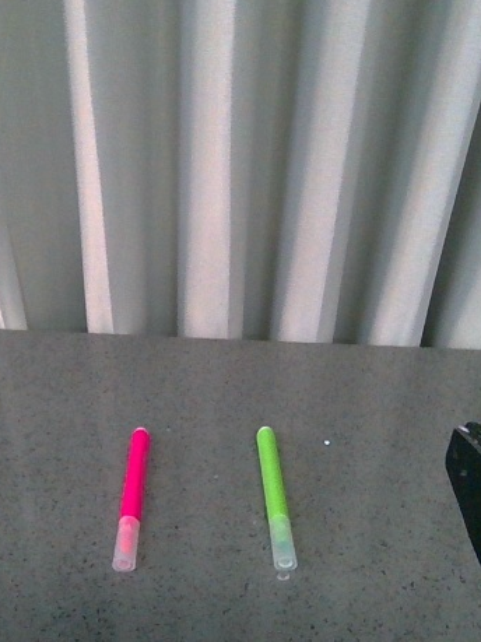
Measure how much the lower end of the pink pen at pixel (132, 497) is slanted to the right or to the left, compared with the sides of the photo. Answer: 7° to the left.
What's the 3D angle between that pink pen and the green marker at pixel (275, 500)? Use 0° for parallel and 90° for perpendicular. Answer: 0°.
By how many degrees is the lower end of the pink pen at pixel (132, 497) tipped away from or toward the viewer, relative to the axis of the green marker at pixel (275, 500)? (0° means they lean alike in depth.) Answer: 0°.
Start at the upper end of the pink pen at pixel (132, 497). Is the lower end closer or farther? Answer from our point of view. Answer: Closer.
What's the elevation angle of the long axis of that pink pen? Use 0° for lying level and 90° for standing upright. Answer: 2°.
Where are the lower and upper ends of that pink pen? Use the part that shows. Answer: (123, 571) and (141, 427)
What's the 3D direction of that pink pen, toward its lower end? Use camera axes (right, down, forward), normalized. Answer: x=0.07, y=0.51, z=-0.86
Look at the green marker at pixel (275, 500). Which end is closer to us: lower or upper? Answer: The lower end.
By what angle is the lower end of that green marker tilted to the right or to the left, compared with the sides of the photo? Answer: 9° to the right.
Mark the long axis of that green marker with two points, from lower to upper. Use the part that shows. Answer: (287, 579) and (264, 427)
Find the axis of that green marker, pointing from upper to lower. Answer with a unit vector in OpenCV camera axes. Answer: x=0.07, y=0.51, z=-0.86
